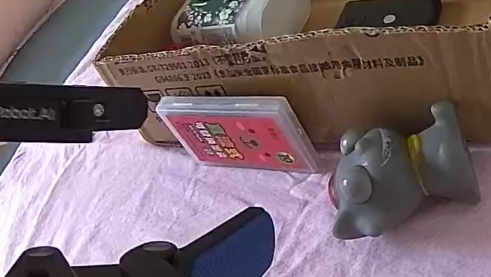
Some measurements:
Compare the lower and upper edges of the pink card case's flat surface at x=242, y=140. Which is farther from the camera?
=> lower
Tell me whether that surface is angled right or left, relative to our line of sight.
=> left
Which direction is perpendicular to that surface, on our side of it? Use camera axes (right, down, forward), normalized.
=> (-0.38, 0.77, -0.51)
